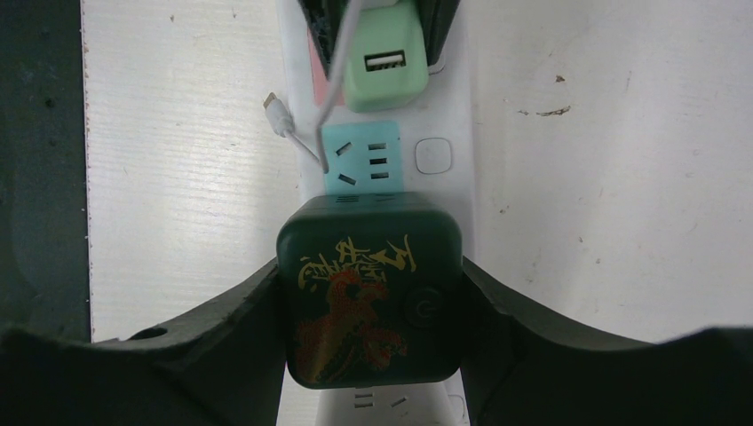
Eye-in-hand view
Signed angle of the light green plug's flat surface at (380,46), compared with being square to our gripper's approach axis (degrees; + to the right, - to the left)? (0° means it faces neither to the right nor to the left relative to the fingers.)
6
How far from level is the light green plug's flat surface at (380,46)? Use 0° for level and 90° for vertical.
10 degrees
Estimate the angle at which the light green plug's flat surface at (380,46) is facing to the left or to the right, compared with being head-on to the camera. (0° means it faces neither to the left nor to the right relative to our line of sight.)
to the right by 5 degrees
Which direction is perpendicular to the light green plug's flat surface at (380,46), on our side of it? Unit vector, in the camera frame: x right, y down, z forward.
x=0.08, y=0.33, z=-0.94
